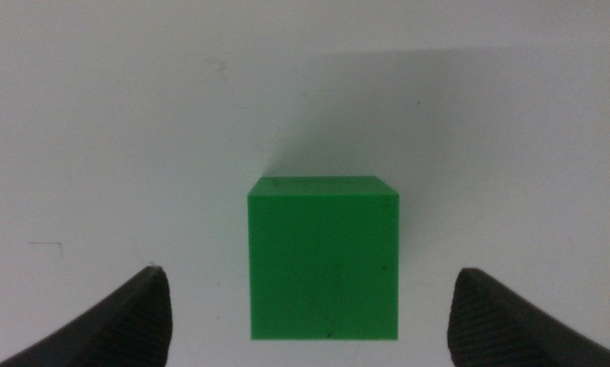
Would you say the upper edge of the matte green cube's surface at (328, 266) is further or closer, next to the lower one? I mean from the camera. closer
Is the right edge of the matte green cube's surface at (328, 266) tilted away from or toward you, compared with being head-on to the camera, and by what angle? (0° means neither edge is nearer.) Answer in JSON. {"direction": "away", "degrees": 4}
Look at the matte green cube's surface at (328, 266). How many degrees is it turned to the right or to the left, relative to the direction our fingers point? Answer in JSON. {"direction": "left", "degrees": 1}
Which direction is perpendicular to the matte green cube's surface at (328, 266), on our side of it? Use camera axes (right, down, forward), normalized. (0.02, 0.11, -0.99)
